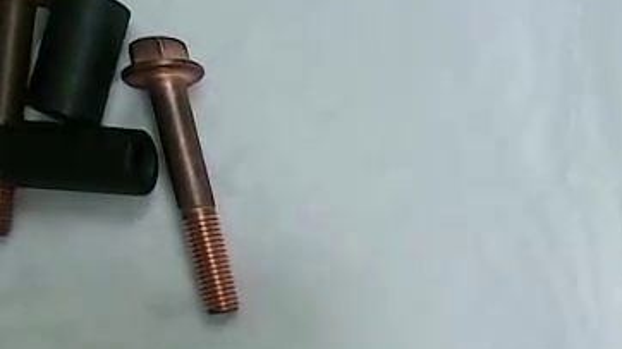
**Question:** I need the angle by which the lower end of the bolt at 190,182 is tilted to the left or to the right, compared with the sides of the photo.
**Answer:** Right by 14 degrees.

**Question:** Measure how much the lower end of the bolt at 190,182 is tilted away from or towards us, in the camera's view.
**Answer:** Towards by 11 degrees.

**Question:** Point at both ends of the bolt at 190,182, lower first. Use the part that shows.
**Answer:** 223,314 and 155,37

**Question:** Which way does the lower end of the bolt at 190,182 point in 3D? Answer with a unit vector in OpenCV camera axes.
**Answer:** (0.18, 0.97, -0.18)

